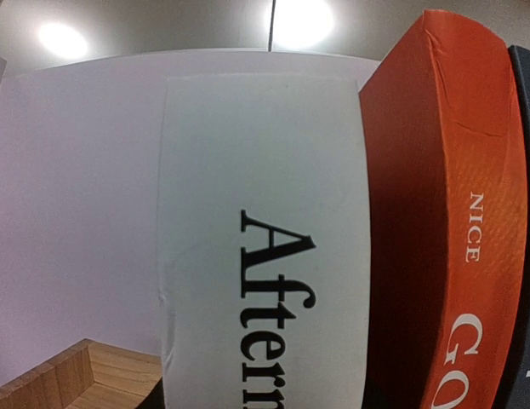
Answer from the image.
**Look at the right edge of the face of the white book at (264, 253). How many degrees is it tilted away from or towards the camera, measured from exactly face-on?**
1° towards

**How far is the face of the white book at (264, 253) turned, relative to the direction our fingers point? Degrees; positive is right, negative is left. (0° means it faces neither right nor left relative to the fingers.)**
0

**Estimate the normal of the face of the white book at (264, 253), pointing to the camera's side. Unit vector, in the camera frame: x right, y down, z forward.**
x=-0.01, y=-0.13, z=-0.99

